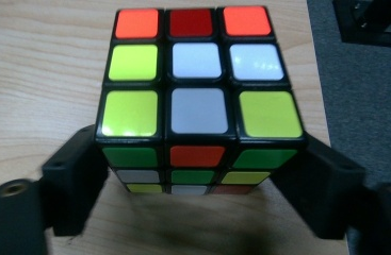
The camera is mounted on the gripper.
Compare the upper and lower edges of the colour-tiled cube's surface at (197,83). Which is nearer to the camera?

The lower edge

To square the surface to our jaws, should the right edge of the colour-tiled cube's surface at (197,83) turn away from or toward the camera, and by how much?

Turn it away from the camera by 1 degree

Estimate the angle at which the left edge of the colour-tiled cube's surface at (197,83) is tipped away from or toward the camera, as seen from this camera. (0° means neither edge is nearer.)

Toward the camera by 8 degrees

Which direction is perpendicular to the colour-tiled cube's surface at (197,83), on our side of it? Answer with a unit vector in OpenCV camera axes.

(0.11, -0.38, -0.92)

